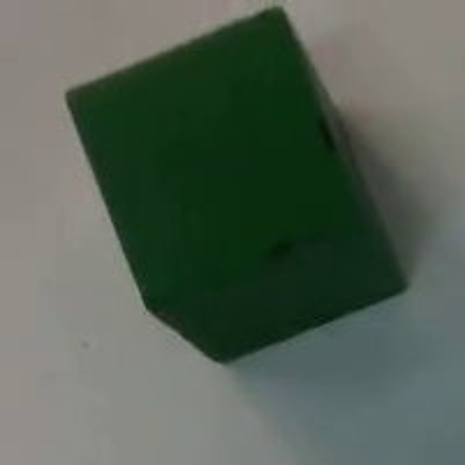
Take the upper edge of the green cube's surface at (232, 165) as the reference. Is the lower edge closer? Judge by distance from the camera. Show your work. Normal (right, down, forward): (-0.30, -0.32, -0.90)
Result: yes
